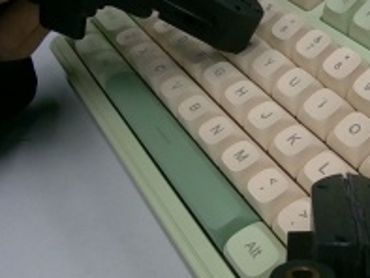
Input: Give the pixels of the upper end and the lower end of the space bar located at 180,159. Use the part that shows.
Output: 112,75 and 241,234
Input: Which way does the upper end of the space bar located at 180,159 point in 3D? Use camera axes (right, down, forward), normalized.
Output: [-0.43, -0.52, 0.73]
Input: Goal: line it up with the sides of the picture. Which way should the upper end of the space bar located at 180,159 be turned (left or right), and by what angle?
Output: Turn it right by 39°
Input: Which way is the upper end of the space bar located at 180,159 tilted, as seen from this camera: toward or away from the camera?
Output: Away
